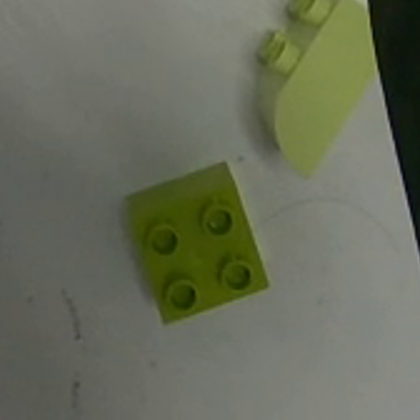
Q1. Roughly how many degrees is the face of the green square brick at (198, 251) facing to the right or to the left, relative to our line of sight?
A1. 4° to the right.

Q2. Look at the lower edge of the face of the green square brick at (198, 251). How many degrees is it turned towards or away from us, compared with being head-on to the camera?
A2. 18° away from us.

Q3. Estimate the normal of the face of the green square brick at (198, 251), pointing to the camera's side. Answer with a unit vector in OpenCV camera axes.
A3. x=0.08, y=0.27, z=-0.96

